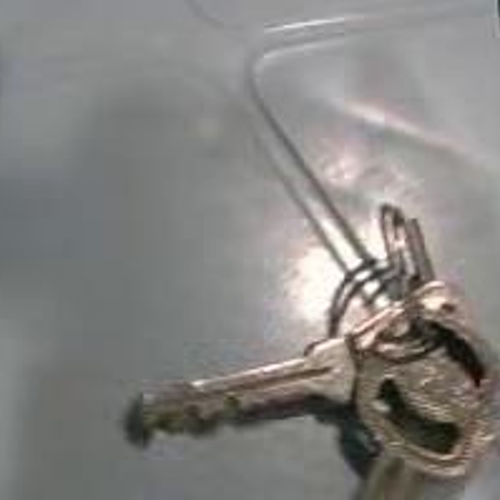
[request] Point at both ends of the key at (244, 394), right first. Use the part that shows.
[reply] (359, 366) and (129, 422)
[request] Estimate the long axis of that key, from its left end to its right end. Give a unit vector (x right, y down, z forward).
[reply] [0.93, -0.21, 0.29]
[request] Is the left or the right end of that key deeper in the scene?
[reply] the right end
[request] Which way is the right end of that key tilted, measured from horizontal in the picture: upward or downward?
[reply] upward
